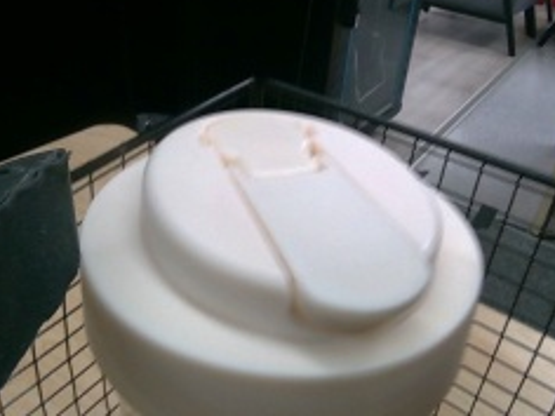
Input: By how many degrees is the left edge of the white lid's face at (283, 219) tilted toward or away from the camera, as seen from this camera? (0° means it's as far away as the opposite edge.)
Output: 5 degrees toward the camera
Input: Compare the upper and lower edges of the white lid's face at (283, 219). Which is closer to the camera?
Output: the lower edge
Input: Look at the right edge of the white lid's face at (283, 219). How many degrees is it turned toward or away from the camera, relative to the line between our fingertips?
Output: 3 degrees away from the camera
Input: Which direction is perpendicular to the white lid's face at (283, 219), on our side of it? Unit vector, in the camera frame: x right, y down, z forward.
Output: (0.05, -0.80, -0.59)
